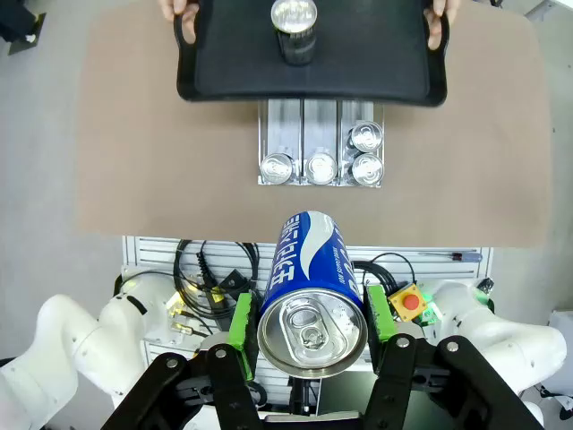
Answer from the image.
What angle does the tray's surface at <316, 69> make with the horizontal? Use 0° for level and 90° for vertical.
2°.

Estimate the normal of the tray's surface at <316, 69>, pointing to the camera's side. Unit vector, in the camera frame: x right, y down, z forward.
x=-0.09, y=0.13, z=-0.99

